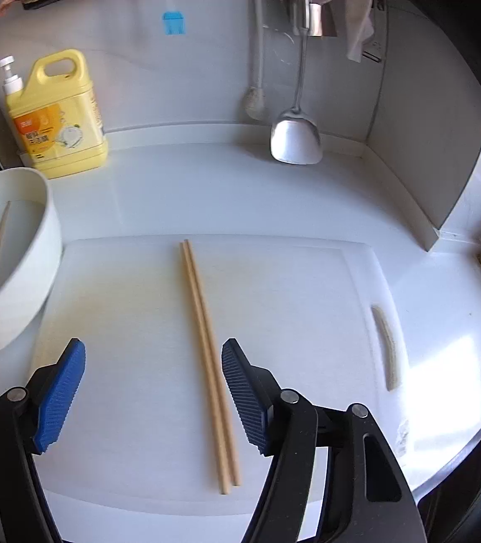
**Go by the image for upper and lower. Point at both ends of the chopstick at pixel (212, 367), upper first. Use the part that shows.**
(184, 240) and (231, 492)

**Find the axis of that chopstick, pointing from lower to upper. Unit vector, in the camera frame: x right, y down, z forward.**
(-0.28, -0.82, 0.51)

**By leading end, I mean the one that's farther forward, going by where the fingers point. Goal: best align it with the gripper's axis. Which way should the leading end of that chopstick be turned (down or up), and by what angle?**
Turn it down by 43°.

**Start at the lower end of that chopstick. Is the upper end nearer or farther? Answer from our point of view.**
Farther.

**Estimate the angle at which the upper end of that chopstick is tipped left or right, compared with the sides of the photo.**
Left by 10°.

